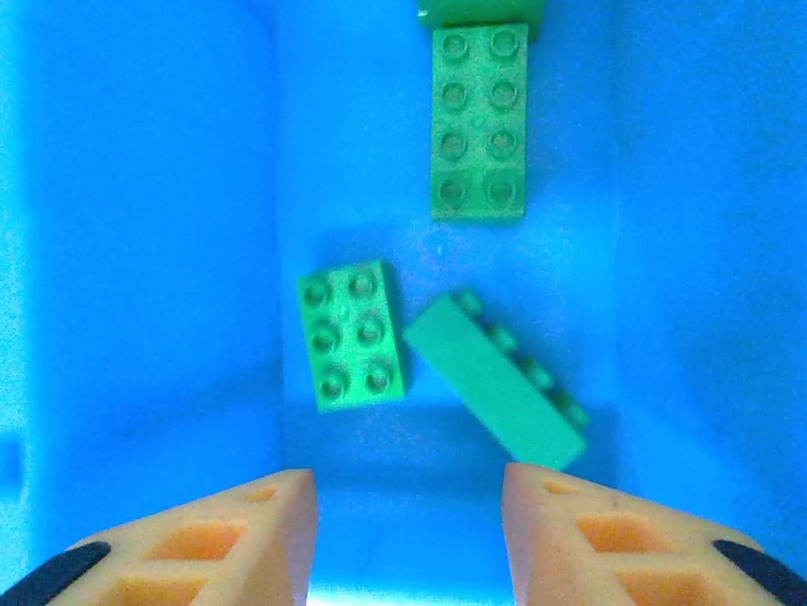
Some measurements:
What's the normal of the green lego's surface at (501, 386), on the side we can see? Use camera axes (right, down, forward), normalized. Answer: x=-0.20, y=0.05, z=-0.98
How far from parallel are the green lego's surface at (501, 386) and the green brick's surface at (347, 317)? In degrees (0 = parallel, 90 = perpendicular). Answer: 3 degrees
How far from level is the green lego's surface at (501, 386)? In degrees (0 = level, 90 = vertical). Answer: 2 degrees
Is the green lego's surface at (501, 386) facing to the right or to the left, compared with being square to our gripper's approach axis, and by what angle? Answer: left by 12 degrees
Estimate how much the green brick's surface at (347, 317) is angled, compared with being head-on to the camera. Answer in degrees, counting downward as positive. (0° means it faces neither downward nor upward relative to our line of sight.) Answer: 2
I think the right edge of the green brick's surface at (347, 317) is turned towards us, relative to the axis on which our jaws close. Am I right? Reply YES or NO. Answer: YES
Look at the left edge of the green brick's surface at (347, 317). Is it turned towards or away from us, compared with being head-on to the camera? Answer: away
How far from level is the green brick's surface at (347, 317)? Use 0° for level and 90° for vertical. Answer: 1 degree
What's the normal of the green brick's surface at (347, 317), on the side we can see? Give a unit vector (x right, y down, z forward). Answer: x=-0.16, y=0.01, z=-0.99
